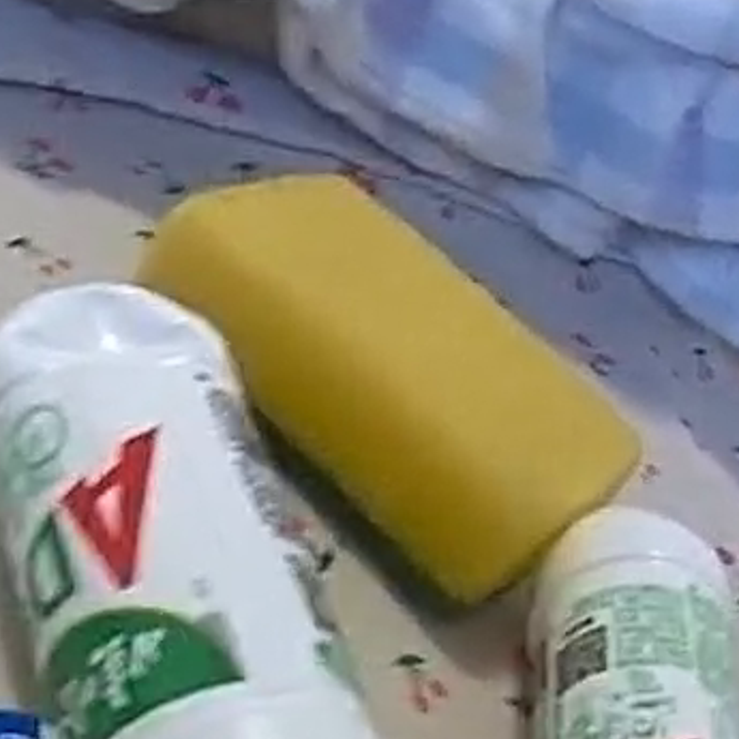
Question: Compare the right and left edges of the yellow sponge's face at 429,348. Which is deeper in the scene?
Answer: Right.

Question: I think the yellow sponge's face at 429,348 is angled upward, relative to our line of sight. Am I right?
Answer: Yes.

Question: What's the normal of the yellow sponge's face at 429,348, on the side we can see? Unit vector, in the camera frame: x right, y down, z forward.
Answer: (0.48, -0.72, -0.51)

